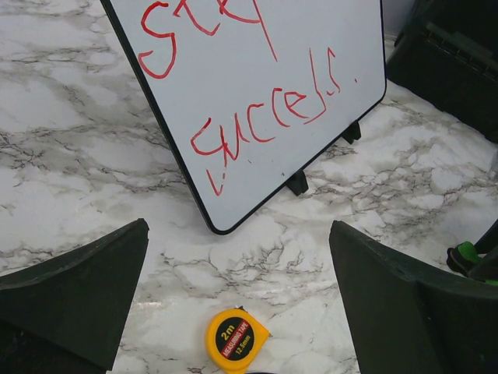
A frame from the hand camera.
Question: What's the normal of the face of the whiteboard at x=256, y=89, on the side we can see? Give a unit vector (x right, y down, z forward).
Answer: (0.67, 0.20, -0.71)

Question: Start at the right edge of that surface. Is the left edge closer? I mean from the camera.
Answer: yes

